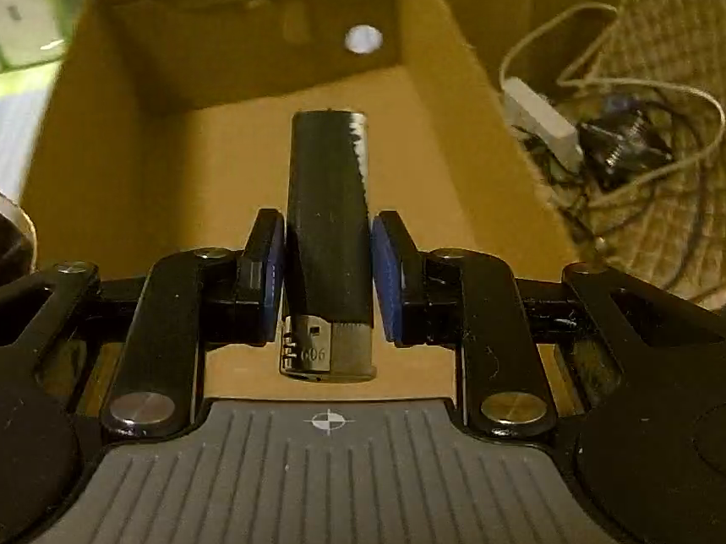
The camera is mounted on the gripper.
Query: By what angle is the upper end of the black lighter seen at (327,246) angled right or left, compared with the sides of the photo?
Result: 0 deg
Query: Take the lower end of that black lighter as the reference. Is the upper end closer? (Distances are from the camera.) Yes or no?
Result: no
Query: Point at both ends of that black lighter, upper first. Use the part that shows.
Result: (327,110) and (327,381)
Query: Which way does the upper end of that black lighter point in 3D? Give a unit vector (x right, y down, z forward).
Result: x=-0.04, y=-0.86, z=0.51
